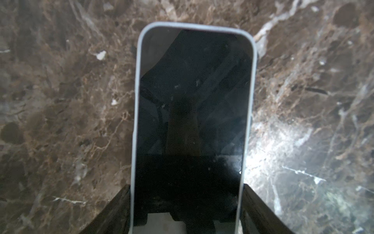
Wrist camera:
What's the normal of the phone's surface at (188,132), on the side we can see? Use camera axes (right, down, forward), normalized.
[0.04, 0.04, -1.00]
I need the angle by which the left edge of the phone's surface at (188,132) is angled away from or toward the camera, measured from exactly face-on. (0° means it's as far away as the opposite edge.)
3 degrees toward.
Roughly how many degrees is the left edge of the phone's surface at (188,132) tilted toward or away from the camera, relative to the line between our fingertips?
1 degree toward.
